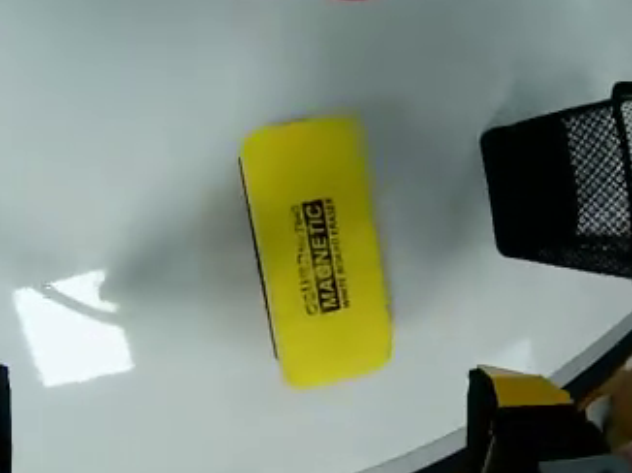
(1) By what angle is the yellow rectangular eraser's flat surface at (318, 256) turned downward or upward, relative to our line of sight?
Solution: down by 6 degrees
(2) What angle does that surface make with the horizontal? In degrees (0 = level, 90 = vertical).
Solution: 1 degree
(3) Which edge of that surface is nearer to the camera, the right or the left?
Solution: left
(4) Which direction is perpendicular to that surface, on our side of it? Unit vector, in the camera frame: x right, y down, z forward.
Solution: (0.23, 0.05, -0.97)
